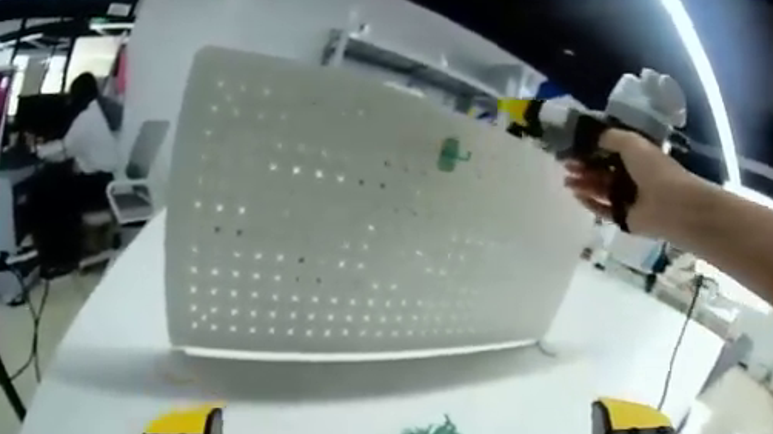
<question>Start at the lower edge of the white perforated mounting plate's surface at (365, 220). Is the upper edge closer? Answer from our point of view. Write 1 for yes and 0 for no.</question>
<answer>1</answer>
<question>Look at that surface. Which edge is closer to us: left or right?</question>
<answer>left</answer>
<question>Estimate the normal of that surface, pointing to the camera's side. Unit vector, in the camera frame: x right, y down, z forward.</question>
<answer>(0.37, 0.29, -0.88)</answer>
